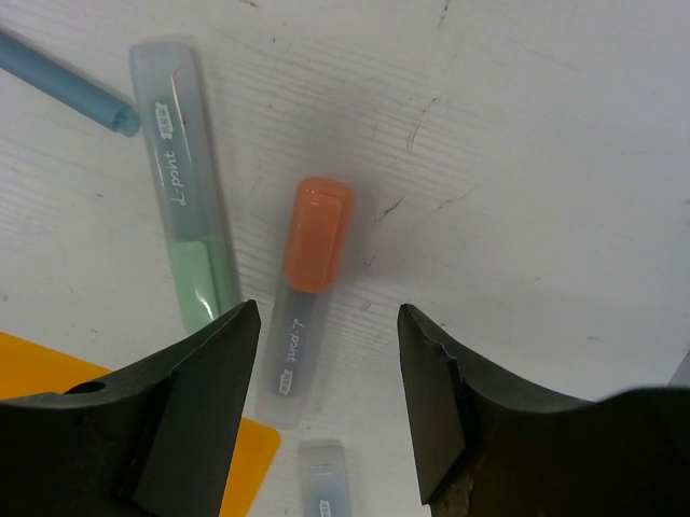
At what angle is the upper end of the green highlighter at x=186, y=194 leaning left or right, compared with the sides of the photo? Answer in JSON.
{"direction": "left", "degrees": 10}
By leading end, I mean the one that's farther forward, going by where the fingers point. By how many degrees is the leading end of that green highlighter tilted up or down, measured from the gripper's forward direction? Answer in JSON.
{"direction": "up", "degrees": 54}
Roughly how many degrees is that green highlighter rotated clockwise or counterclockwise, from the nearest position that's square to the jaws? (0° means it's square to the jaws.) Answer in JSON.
{"direction": "counterclockwise", "degrees": 7}
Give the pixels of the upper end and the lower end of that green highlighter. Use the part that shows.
x=160, y=42 and x=210, y=328
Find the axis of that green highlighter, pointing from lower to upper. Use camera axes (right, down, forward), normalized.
x=-0.08, y=-0.97, z=-0.24
